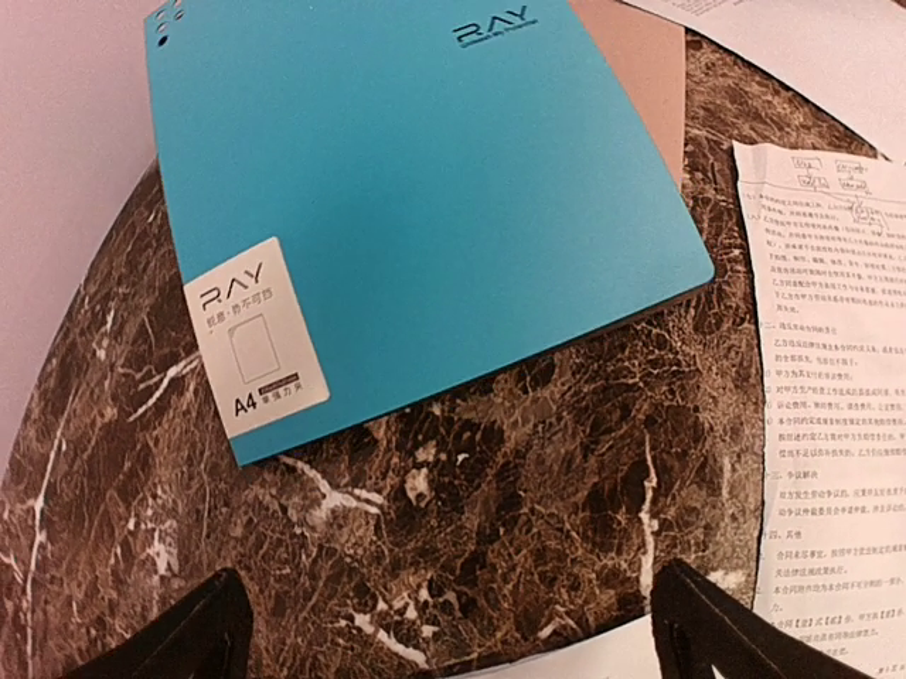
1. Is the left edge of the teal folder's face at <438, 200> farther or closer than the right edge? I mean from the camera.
Farther
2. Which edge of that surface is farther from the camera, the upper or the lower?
The upper edge
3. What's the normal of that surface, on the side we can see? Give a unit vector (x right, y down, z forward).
(-0.13, -0.07, -0.99)
